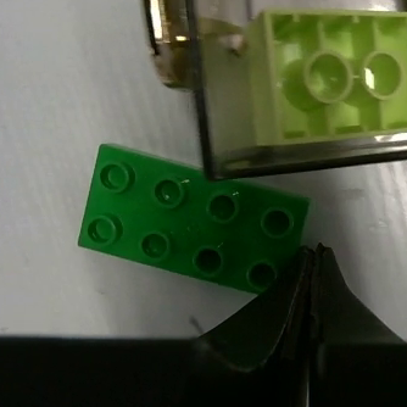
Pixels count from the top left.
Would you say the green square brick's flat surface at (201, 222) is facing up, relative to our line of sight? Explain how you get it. Normal (right, down, forward): (-0.24, 0.12, -0.96)
Result: nope
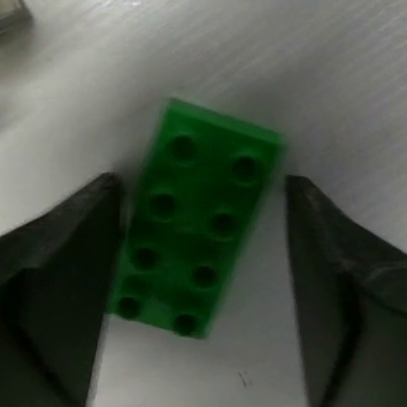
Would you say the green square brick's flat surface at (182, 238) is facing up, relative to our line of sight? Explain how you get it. Normal (right, down, forward): (-0.02, 0.44, -0.90)
Result: nope
